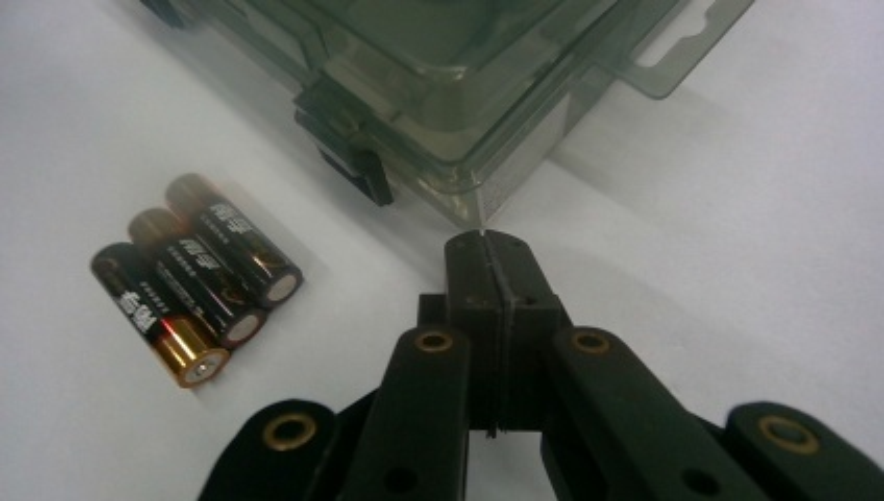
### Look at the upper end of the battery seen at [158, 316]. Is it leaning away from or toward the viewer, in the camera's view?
away

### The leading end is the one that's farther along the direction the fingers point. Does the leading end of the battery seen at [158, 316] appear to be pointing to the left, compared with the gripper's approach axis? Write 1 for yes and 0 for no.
1

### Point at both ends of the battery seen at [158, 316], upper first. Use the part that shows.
[101, 250] and [210, 377]

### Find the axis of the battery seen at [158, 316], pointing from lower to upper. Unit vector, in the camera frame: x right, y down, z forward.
x=-0.75, y=-0.59, z=0.30

